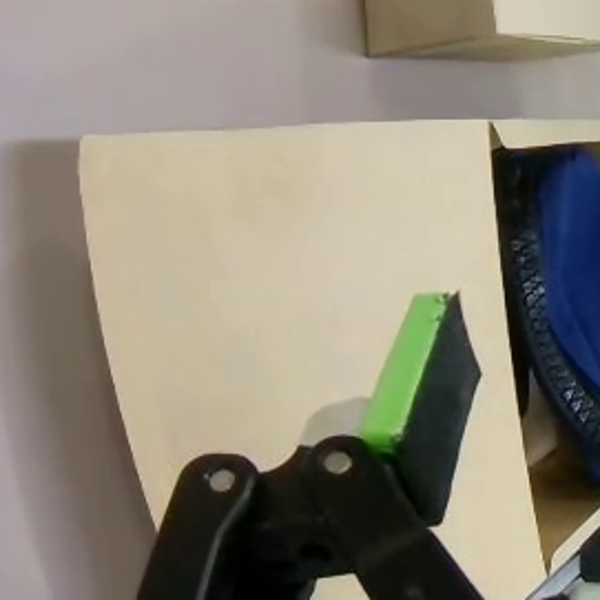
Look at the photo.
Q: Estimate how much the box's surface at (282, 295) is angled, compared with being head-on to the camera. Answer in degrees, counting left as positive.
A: -30
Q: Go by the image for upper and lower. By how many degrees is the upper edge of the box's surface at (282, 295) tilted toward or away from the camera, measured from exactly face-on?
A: Toward by 3°.
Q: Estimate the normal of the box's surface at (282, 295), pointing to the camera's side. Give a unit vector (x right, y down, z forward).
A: (0.53, 0.05, -0.85)
